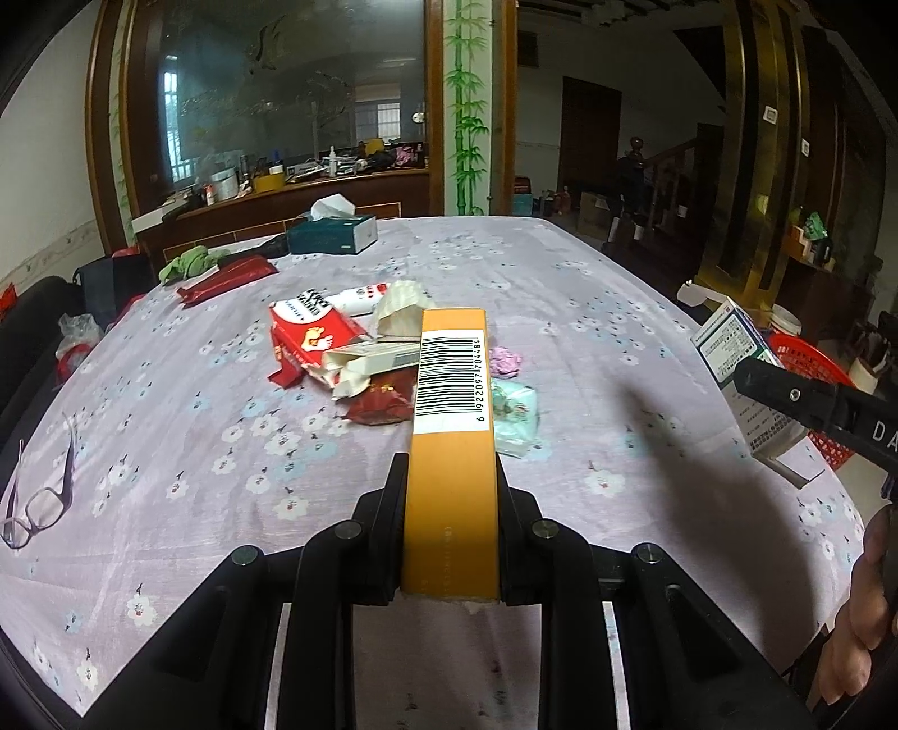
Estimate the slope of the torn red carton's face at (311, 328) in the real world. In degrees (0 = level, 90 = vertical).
35°
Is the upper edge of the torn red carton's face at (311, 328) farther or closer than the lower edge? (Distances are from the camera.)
farther
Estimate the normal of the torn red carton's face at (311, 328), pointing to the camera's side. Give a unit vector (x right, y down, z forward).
(0.40, -0.42, -0.81)
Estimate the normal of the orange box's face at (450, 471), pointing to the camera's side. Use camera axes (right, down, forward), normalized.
(-0.12, -0.64, -0.76)
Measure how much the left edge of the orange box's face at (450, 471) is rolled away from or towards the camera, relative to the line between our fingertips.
8° away
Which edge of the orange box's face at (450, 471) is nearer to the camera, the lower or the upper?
lower
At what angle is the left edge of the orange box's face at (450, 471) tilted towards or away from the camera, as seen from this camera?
7° away
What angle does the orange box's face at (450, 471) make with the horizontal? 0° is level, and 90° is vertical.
14°
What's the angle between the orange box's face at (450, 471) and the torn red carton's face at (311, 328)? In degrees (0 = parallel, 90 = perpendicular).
33°
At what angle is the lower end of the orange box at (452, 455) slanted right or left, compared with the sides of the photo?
1° left
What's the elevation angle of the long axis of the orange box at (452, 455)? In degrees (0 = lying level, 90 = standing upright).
13°
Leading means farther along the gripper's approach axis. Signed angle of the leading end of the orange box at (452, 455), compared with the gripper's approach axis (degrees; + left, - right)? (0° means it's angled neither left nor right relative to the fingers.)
-2
